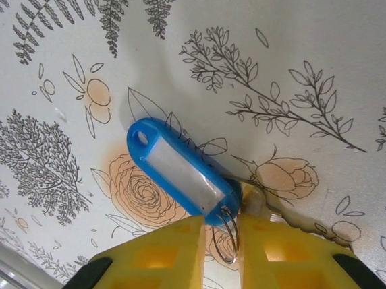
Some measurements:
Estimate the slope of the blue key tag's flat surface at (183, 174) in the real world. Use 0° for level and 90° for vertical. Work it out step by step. Normal (right, down, forward): [-0.42, 0.40, -0.82]
Up: [-0.40, 0.44, -0.80]
Result: 2 degrees
